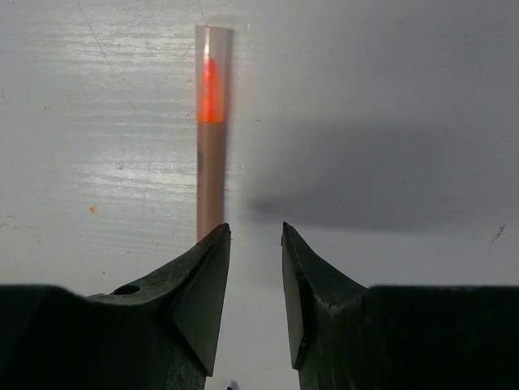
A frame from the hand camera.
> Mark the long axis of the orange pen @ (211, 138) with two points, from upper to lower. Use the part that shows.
(213, 26) and (210, 239)
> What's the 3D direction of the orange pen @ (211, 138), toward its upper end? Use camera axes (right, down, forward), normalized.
[0.07, -0.91, -0.41]
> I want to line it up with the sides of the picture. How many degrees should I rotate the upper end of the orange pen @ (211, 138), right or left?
Turn it left by 1 degree.
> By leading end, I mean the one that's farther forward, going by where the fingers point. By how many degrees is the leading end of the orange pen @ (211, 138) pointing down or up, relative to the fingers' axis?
Up by 64 degrees.
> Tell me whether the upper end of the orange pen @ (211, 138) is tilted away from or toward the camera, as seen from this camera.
Toward.
